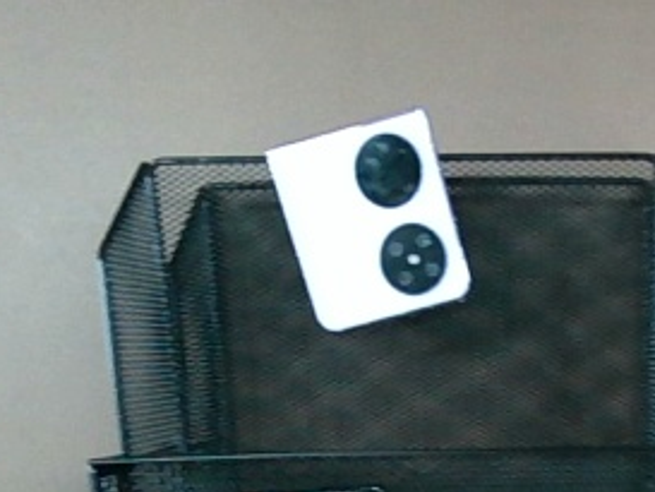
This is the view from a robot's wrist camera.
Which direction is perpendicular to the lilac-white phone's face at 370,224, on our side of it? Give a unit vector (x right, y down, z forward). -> (-0.22, -0.09, -0.97)
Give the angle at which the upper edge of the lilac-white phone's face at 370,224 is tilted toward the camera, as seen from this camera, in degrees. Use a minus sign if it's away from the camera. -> -6
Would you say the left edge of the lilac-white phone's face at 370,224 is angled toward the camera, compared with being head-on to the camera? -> no
